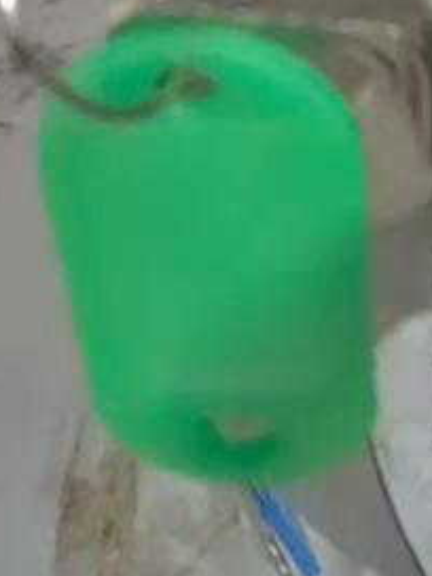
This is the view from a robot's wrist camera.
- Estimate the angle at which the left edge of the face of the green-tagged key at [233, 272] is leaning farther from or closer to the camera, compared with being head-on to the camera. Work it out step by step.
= Normal (right, down, forward): [-0.07, 0.68, -0.73]
Result: 5° farther from the camera
